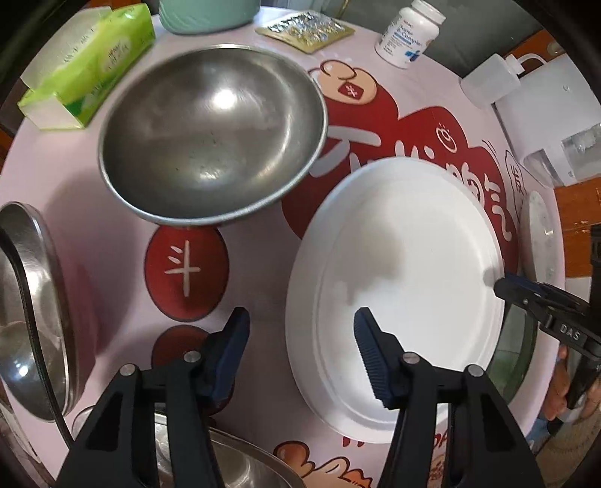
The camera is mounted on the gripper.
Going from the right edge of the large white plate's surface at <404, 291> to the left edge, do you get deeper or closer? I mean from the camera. Closer.
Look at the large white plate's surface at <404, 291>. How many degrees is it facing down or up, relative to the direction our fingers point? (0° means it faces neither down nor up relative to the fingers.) Up by 21°.
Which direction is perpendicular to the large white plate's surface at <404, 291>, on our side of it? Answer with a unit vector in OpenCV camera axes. [0.23, -0.13, -0.97]
